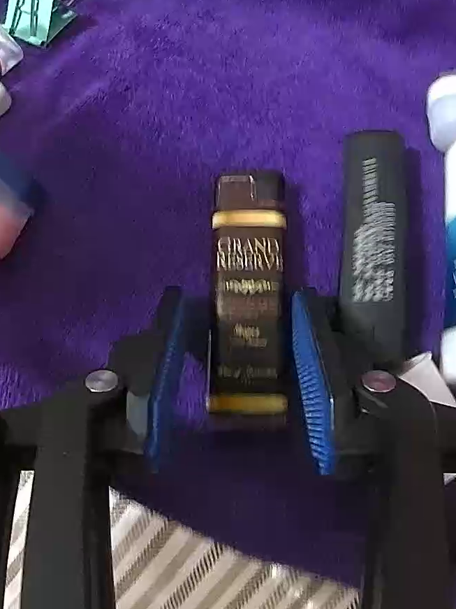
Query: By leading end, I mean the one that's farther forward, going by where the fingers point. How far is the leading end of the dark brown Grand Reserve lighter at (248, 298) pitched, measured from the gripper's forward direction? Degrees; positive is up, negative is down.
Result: 48
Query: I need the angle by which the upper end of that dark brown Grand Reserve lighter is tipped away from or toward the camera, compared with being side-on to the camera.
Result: 14 deg away from the camera
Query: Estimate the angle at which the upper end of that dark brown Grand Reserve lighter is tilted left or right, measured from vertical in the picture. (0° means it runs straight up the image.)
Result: 1 deg right
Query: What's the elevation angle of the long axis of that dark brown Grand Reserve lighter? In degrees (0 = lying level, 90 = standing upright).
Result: 1 deg
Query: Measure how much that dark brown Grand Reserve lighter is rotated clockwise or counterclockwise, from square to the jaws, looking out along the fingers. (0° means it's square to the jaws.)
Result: 1 deg clockwise
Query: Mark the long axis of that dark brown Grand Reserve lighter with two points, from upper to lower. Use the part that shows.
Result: (250, 171) and (246, 424)
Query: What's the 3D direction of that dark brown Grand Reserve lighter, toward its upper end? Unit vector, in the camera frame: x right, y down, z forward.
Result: x=0.03, y=-0.98, z=0.21
